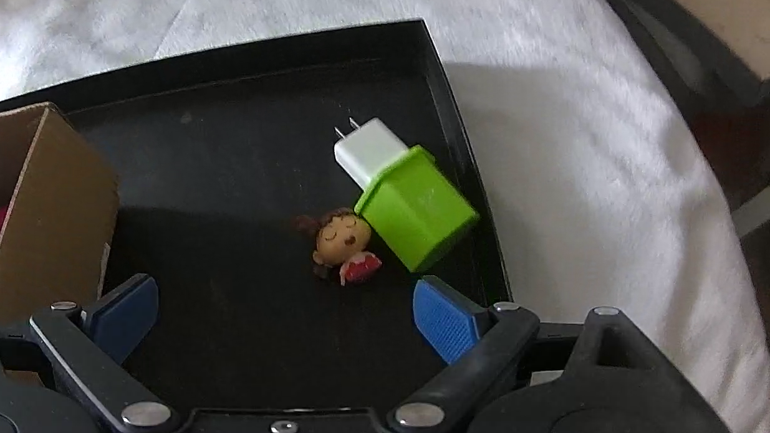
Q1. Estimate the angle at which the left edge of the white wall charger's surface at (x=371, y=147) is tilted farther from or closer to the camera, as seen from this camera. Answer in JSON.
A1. {"direction": "farther", "degrees": 4}

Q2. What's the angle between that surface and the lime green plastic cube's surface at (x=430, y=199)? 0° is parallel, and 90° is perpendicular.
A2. 6 degrees

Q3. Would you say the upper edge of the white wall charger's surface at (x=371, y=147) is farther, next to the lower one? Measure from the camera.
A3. yes

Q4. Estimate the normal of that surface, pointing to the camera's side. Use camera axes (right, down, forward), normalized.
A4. x=-0.03, y=-0.44, z=-0.90

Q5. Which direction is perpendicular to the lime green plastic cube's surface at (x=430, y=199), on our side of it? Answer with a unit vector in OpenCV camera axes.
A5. x=0.05, y=-0.39, z=-0.92

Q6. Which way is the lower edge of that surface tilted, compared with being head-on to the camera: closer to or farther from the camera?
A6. closer

